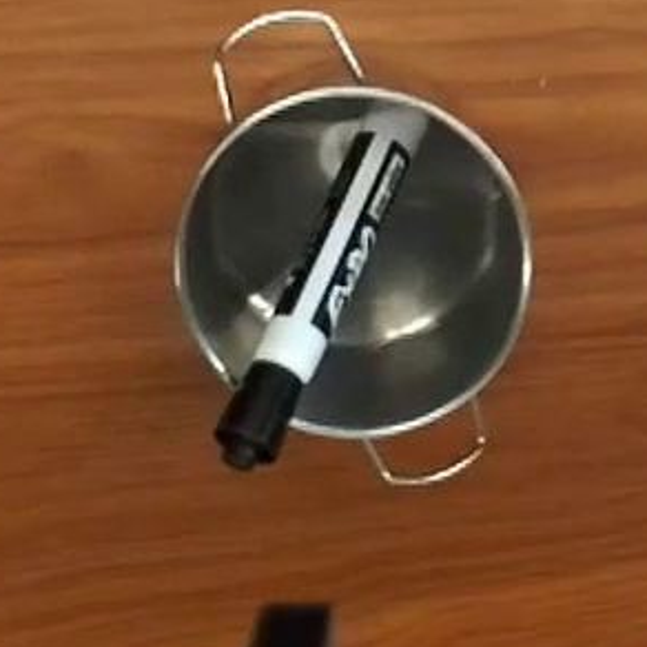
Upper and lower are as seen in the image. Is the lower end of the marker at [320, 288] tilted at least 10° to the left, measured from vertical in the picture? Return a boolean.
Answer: true
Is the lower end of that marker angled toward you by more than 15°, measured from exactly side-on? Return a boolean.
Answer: true
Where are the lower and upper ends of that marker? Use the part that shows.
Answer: [235, 469] and [406, 104]
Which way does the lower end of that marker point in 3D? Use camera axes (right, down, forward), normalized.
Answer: x=-0.37, y=0.80, z=-0.47
